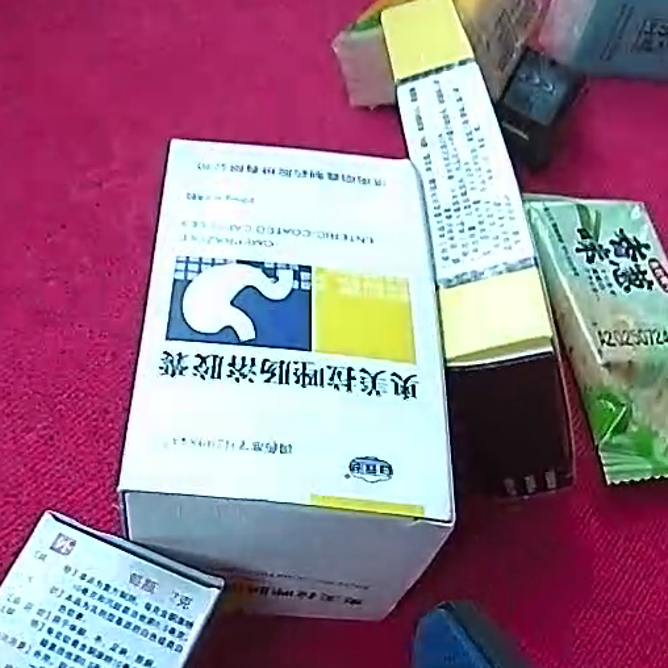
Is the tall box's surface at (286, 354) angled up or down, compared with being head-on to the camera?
Up
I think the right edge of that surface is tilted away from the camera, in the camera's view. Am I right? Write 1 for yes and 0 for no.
1
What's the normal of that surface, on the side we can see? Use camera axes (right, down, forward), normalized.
[0.17, -0.62, -0.77]
